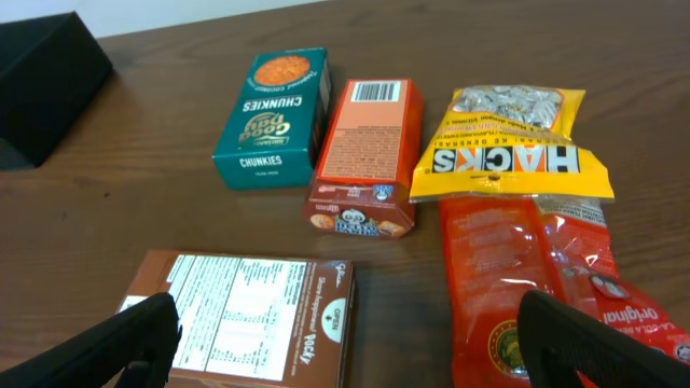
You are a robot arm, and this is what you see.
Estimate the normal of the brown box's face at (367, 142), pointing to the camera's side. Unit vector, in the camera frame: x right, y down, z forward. (-0.16, -0.60, -0.78)
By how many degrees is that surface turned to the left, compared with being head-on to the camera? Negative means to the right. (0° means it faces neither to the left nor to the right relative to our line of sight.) 10
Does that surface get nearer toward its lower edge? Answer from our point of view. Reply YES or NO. YES
